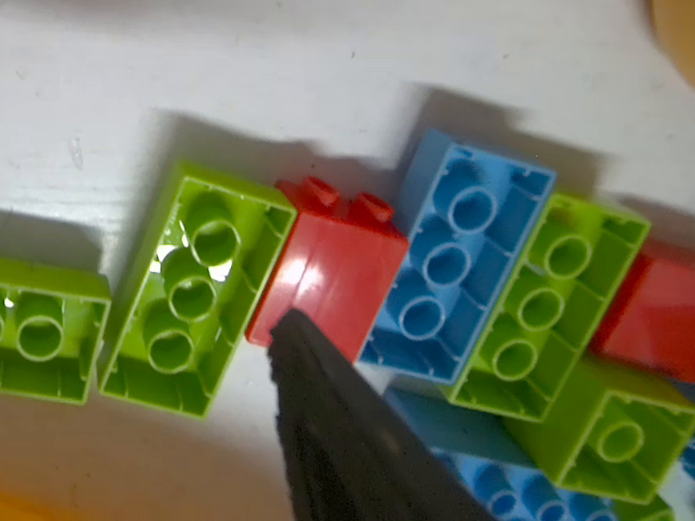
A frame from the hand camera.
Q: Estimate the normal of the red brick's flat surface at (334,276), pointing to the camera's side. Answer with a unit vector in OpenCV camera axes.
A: x=0.41, y=0.56, z=-0.72
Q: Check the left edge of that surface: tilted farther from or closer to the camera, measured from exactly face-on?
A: closer
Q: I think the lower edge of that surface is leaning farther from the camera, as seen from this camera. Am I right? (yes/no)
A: yes
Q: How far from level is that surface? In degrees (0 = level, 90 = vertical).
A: 2 degrees
